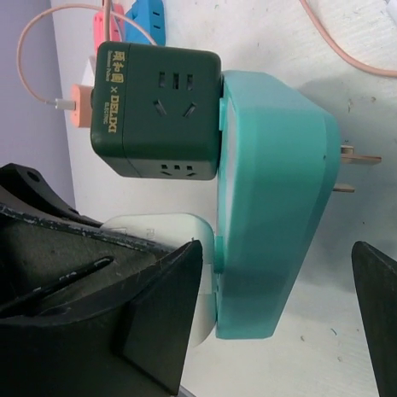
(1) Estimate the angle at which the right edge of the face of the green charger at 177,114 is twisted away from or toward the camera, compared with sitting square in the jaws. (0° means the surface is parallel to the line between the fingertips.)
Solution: 7° away
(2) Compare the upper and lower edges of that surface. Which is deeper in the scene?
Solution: upper
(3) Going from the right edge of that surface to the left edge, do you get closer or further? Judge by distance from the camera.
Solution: further
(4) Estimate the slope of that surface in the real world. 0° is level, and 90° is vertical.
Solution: 54°
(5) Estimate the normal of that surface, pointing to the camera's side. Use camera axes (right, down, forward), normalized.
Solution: [-0.11, -0.15, -0.98]
